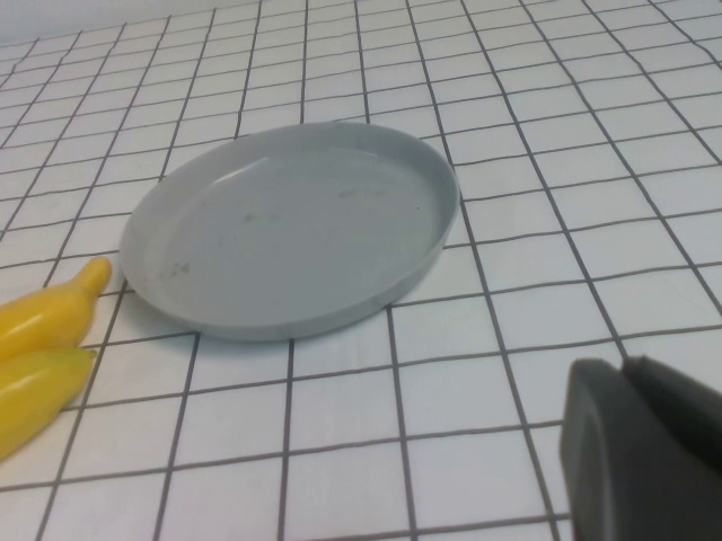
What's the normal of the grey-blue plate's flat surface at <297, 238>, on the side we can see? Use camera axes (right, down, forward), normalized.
(-0.14, -0.75, -0.64)
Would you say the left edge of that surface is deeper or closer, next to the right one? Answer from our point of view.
deeper
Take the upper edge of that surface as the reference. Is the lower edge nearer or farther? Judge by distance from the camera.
nearer
